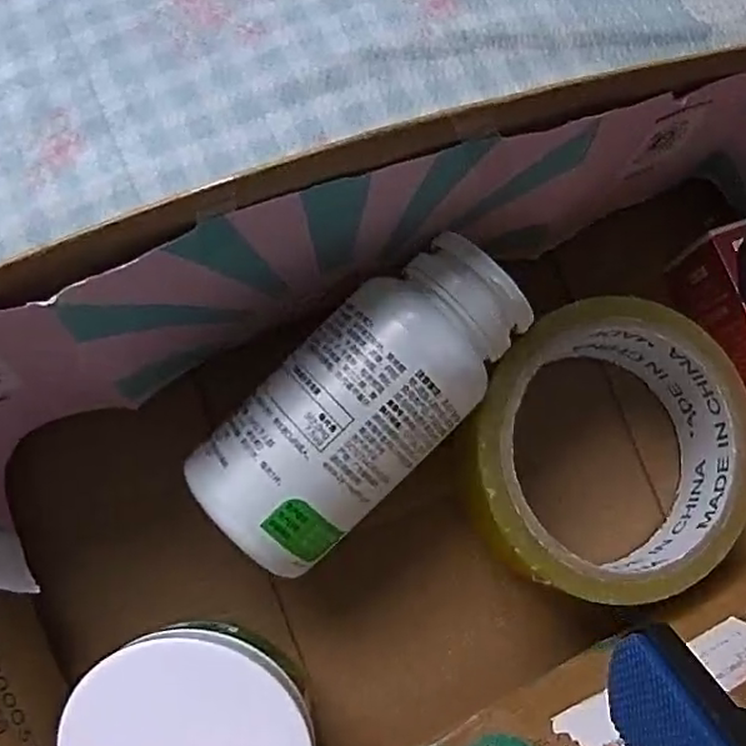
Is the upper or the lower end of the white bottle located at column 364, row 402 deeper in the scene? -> upper
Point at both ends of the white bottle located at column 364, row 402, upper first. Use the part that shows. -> column 495, row 263 and column 231, row 540
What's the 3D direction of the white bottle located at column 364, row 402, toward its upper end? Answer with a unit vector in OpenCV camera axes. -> x=0.67, y=-0.70, z=0.23
